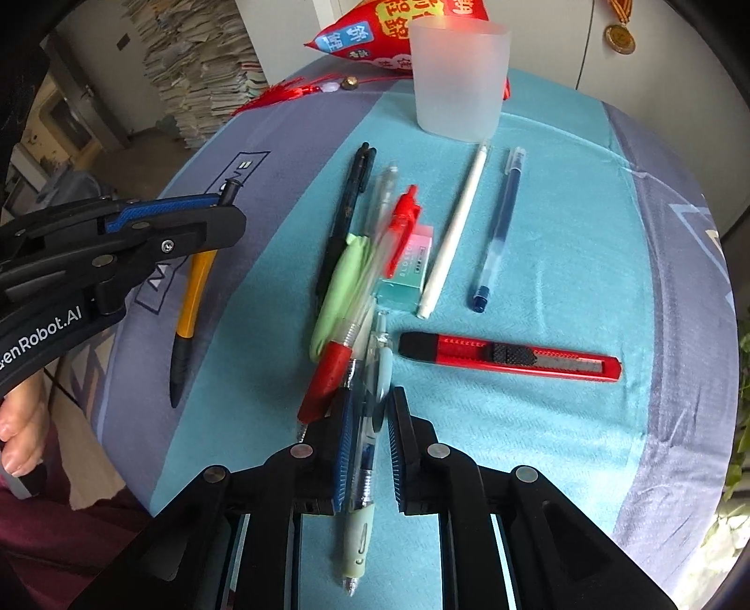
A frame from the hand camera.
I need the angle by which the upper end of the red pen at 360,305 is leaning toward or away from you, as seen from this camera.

Away by 24 deg.

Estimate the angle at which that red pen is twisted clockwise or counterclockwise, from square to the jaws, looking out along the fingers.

CW by 27 deg.

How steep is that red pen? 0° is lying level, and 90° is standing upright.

2 deg.

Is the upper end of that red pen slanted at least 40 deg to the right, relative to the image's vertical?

No.

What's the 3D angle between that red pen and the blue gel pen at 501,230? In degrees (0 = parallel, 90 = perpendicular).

2 deg.

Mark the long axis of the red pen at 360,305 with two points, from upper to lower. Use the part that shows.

418,187 and 304,425

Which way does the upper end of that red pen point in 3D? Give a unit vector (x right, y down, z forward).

(0.39, -0.85, 0.35)

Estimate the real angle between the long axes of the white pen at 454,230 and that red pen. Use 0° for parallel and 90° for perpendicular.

1 deg.

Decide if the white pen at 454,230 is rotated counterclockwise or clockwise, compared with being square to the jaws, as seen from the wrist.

CW.

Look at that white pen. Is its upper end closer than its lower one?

No.

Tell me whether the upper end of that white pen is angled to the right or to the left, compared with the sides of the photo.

Right.

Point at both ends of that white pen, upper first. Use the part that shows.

484,143 and 421,318

